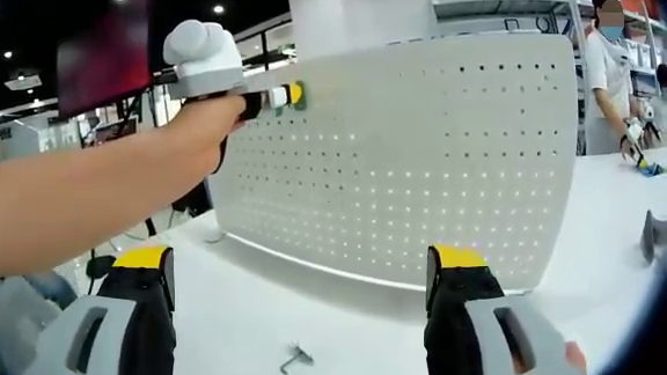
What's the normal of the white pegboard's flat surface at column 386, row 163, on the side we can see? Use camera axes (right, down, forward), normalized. x=-0.46, y=0.36, z=-0.81
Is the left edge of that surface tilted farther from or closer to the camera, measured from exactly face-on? farther from the camera
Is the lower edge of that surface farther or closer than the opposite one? farther
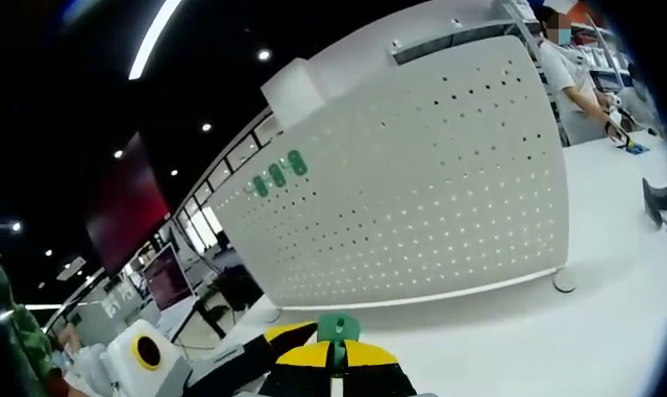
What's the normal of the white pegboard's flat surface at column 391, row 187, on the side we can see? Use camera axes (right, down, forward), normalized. x=-0.41, y=0.35, z=-0.84
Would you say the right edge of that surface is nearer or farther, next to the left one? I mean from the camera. nearer
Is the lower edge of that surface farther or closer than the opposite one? farther
